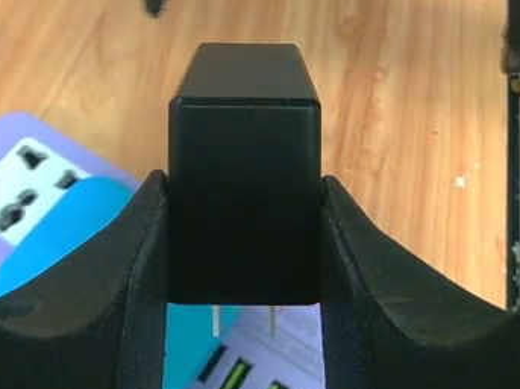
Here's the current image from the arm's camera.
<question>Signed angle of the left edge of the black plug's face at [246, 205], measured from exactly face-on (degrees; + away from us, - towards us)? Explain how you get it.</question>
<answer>Normal (right, down, forward): [0.01, 0.32, -0.95]
Result: 1</answer>
